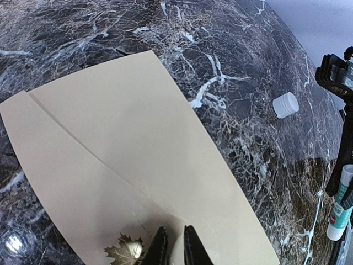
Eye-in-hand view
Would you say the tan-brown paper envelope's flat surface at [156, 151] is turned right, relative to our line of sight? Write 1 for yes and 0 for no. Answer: 1
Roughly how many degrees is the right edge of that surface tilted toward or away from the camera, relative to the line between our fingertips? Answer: away from the camera by 28 degrees
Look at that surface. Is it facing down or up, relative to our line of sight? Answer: up
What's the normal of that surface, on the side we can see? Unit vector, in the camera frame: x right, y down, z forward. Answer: (0.47, -0.31, -0.83)
